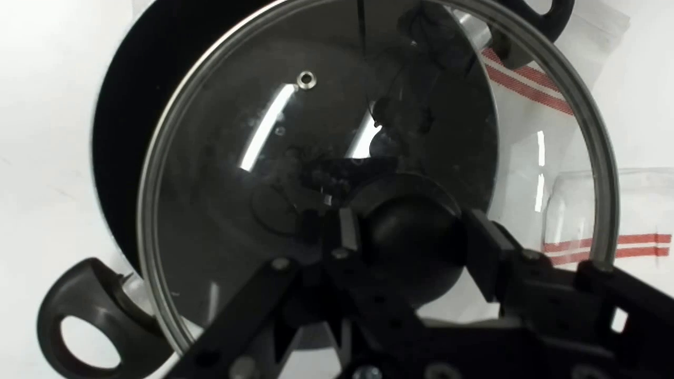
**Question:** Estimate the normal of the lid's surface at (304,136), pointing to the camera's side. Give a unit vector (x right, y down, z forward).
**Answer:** [0.08, 0.08, -0.99]

